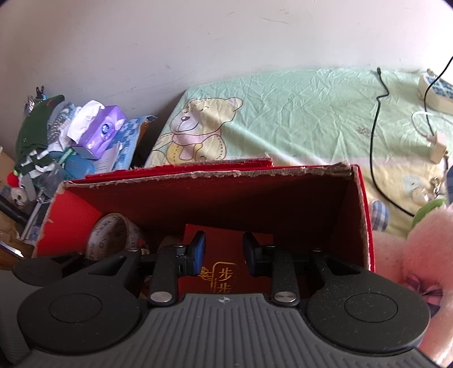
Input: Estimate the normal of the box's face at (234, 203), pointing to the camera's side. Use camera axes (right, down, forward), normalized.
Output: x=-0.17, y=0.83, z=-0.53
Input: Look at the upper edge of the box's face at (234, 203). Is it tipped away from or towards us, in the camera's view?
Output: towards us
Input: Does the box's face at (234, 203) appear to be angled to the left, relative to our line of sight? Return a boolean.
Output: true
